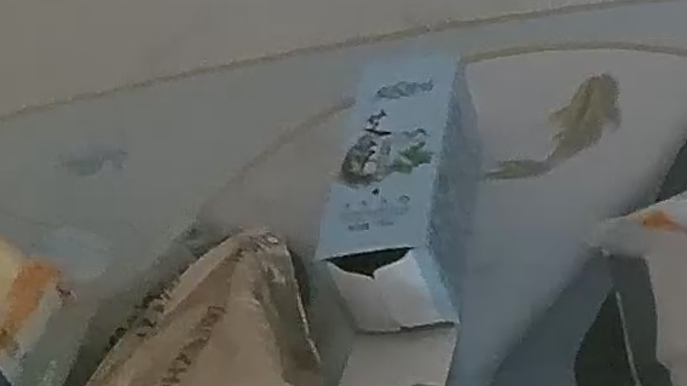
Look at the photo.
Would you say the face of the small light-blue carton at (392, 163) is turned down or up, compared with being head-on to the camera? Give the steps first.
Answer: Normal (right, down, forward): [-0.37, -0.68, -0.63]
Result: Up
